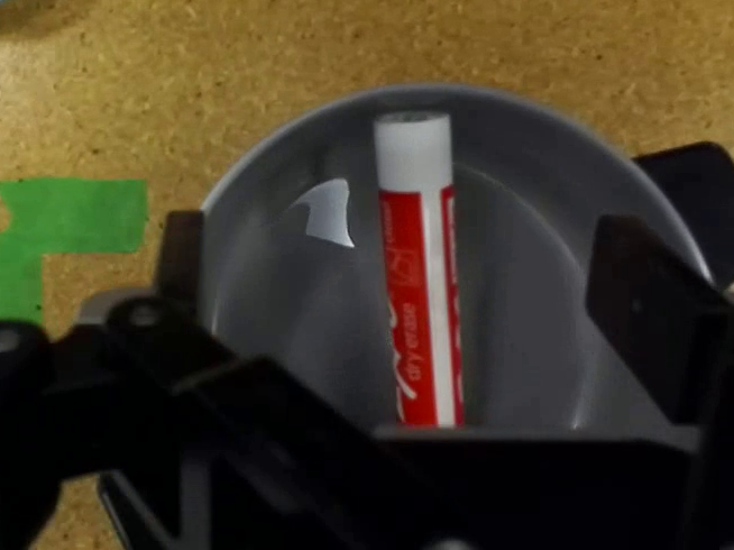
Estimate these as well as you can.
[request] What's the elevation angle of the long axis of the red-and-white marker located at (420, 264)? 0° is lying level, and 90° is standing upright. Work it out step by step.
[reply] Ends: lower (432, 425); upper (410, 112)
Axis, upper to lower (right, down, forward): [0.06, 0.98, 0.20]
Up: [0.10, 0.01, -1.00]
Result: 11 degrees.
